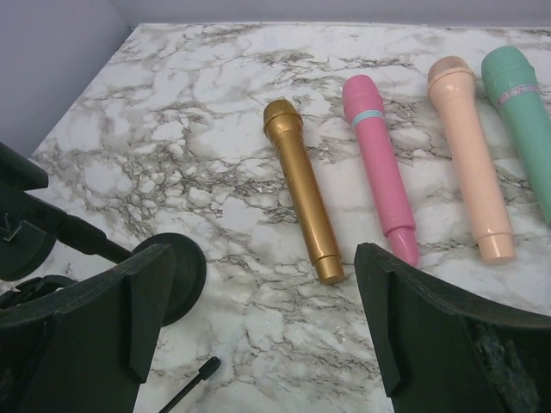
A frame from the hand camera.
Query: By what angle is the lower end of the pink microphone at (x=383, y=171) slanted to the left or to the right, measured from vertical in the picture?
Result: 16 degrees right.
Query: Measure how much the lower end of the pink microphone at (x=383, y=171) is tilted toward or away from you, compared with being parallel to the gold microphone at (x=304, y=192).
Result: 0 degrees.
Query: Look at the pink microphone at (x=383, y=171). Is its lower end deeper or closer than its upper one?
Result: Closer.
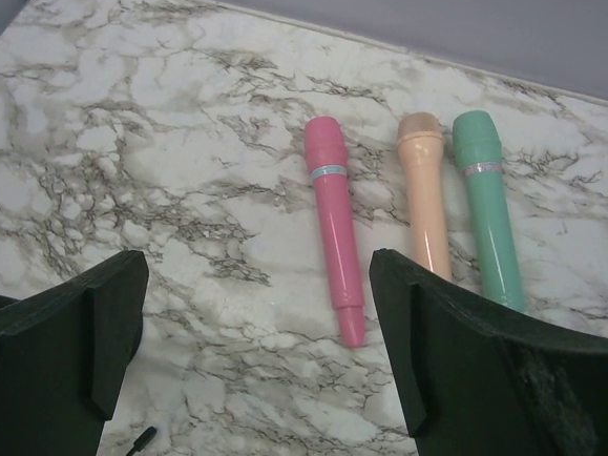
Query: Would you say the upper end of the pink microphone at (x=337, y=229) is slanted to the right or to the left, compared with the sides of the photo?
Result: Left.
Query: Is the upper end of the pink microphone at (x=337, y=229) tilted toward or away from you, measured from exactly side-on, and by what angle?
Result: 16 degrees away.
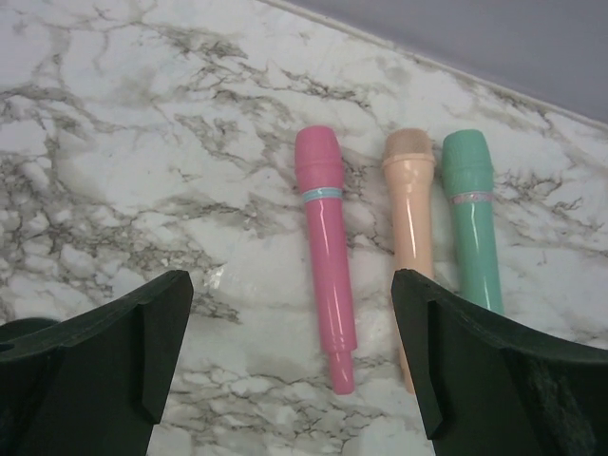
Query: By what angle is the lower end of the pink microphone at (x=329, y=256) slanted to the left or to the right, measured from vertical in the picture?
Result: 6 degrees right.
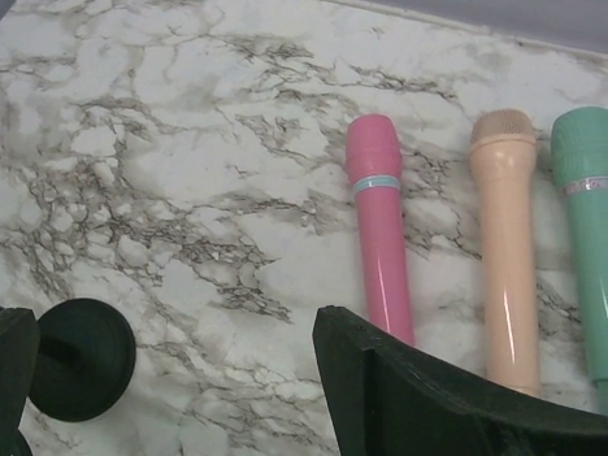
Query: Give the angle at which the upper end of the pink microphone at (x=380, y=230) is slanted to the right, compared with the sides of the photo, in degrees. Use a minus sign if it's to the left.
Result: -6
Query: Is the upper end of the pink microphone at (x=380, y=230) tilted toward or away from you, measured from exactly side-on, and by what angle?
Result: 21 degrees away.
